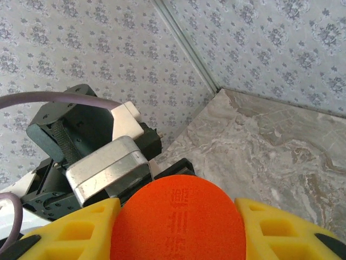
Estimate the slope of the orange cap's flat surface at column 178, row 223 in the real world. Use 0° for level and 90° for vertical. 29°
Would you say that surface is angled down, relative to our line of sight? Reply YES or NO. NO
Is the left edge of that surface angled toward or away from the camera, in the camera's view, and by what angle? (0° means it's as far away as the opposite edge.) 5° away
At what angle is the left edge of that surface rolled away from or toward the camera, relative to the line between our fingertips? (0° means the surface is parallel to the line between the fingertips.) 5° away
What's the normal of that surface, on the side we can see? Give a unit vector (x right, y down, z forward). x=-0.10, y=-0.65, z=-0.75
